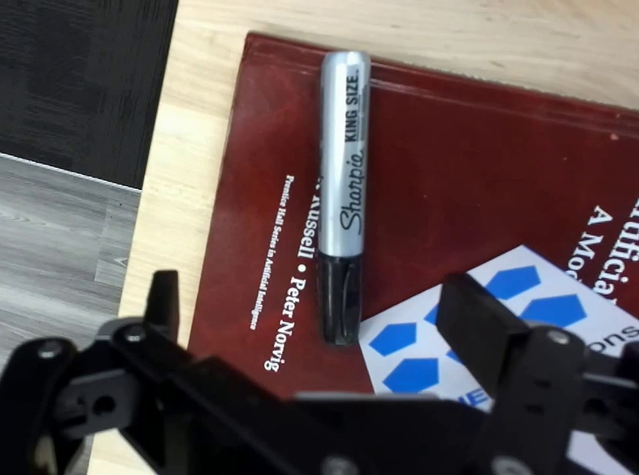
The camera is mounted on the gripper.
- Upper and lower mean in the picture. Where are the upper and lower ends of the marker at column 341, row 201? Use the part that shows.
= column 346, row 51 and column 337, row 345
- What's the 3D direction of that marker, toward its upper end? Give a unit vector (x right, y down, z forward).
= x=0.01, y=-0.95, z=-0.32
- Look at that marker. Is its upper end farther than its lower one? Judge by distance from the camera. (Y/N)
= N
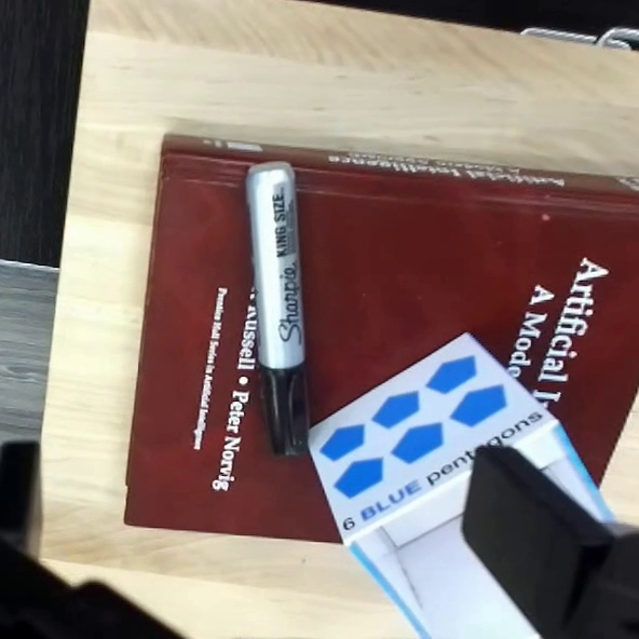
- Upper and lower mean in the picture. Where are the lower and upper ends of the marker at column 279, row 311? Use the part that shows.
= column 289, row 456 and column 269, row 162
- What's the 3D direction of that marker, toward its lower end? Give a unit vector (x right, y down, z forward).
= x=0.05, y=0.92, z=0.39
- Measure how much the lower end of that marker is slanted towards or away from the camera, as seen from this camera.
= Away by 23°
